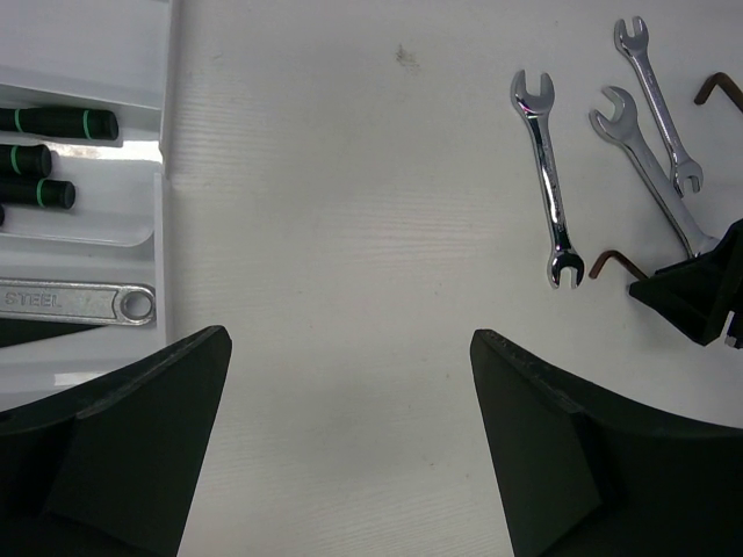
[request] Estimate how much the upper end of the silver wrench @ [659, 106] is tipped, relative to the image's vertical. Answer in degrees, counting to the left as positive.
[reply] 22
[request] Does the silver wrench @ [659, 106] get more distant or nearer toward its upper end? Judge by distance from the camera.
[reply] Nearer.
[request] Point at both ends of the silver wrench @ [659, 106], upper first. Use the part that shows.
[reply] [623, 17] and [693, 192]
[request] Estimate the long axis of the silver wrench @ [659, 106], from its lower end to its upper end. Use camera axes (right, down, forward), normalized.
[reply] x=-0.51, y=-0.84, z=-0.21
